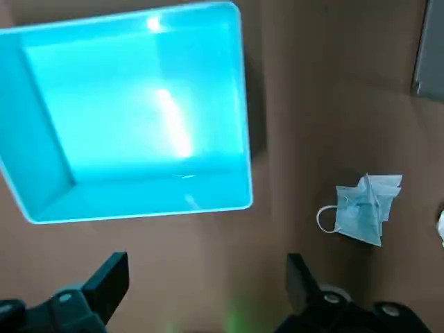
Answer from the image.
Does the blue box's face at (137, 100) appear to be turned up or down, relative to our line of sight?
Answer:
Down.
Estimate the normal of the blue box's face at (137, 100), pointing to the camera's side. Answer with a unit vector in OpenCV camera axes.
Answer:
[-0.03, 0.41, -0.91]
